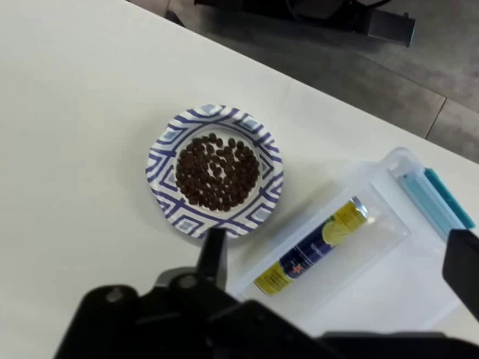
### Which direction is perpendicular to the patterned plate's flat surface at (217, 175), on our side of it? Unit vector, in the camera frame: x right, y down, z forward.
(-0.01, 0.14, -0.99)

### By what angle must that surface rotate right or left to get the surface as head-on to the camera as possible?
turn it 4 degrees right

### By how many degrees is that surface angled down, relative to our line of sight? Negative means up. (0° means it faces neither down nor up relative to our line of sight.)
8

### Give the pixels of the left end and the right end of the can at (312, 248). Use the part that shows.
(261, 292) and (363, 205)

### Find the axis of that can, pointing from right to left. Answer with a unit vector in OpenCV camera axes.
(-0.73, 0.67, 0.16)

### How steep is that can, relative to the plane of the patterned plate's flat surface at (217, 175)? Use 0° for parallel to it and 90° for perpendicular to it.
3 degrees

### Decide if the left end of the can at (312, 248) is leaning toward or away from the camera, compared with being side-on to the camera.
away

